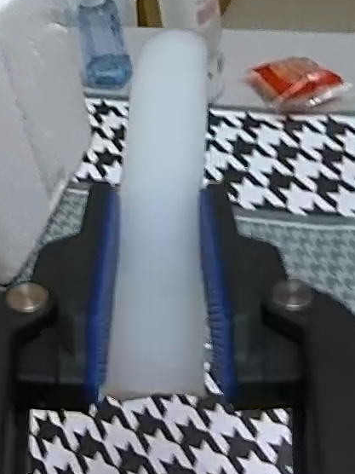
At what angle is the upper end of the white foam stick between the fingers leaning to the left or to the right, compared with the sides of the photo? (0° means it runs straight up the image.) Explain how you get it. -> Ends: upper x=169, y=30; lower x=153, y=400
Result: 2 degrees right
